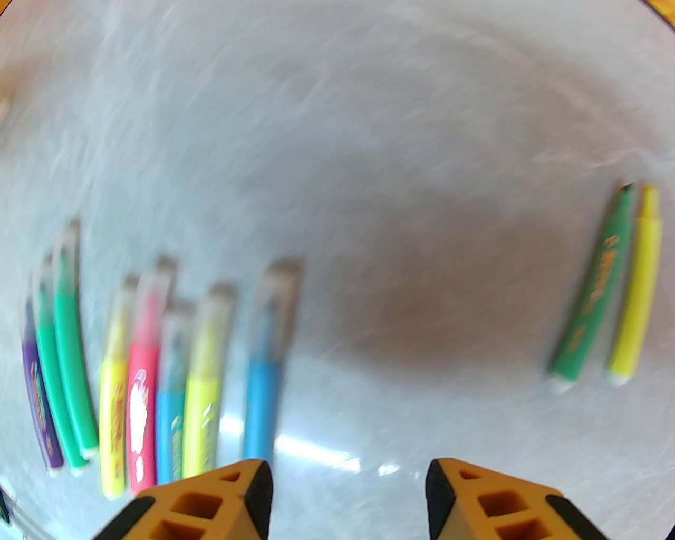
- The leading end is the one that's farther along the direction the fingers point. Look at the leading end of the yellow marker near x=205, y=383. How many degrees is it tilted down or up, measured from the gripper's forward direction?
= 56° up.
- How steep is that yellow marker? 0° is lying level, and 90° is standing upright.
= 9°.
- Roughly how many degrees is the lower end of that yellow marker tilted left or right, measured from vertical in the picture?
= 5° left.
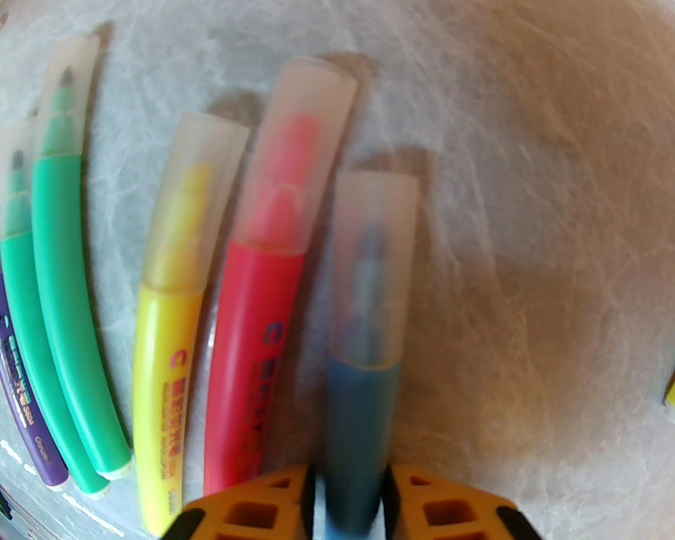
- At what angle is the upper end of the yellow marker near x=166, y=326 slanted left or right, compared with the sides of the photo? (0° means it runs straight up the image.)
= 7° right.
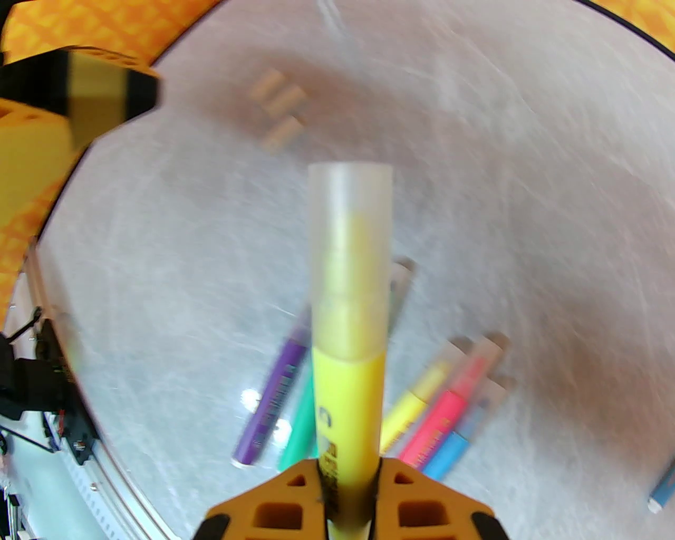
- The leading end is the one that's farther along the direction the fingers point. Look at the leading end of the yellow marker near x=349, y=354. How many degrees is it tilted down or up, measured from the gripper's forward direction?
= 74° up.
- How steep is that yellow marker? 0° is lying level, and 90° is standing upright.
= 23°.
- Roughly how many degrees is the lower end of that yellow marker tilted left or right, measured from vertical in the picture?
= 1° left.
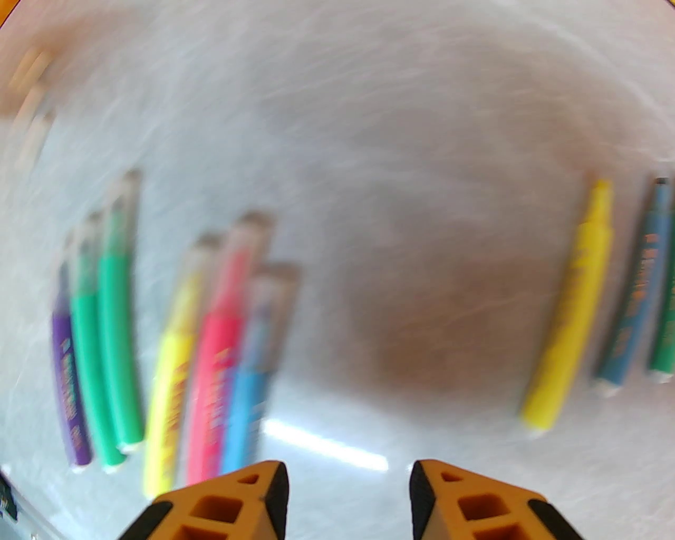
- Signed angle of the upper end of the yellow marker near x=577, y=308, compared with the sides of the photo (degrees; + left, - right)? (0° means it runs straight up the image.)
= -16
